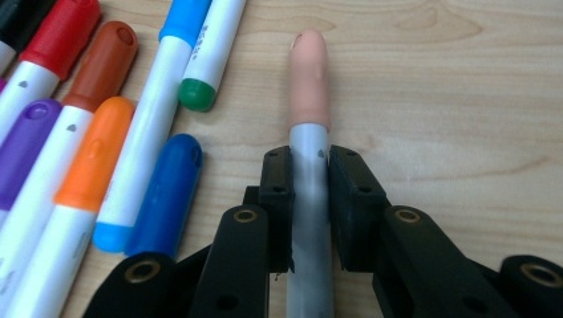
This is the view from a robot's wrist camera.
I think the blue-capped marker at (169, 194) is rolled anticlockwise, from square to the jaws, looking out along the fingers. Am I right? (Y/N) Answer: N
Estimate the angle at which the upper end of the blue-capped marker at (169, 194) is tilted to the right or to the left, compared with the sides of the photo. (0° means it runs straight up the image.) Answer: right by 20°
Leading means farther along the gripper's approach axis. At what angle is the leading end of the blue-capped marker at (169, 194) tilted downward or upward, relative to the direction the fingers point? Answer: up by 52°
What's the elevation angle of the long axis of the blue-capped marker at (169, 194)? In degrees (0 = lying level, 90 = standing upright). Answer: 3°
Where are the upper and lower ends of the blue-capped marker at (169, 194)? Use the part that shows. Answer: (191, 136) and (146, 259)
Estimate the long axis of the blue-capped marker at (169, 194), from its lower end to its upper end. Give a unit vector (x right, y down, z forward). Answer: x=0.22, y=-0.91, z=0.34
